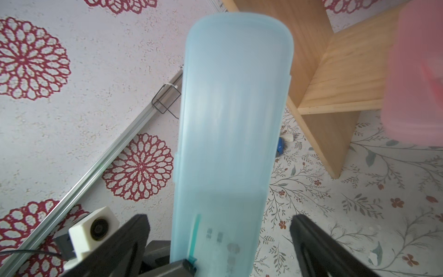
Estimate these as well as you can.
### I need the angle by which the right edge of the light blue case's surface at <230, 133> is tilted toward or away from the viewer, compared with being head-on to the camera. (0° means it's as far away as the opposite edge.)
1° toward.

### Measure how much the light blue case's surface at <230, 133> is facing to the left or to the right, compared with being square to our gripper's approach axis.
5° left.

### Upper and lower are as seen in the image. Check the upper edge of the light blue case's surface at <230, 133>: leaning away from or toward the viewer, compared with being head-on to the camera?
Toward.

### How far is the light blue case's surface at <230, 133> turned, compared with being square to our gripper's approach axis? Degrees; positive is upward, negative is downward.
14

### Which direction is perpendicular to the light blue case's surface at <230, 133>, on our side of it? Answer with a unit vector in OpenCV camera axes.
x=-0.08, y=0.23, z=-0.97

